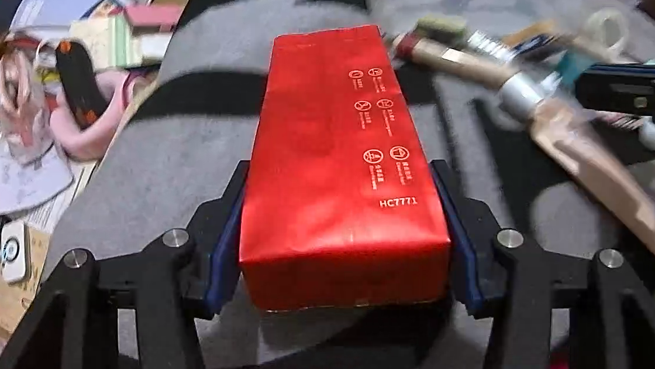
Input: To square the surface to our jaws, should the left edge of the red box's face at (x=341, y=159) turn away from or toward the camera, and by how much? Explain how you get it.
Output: Normal (right, down, forward): [-0.08, -0.66, -0.74]
Line between the fingertips: [1.00, 0.01, -0.03]
Result: Turn it toward the camera by 4 degrees
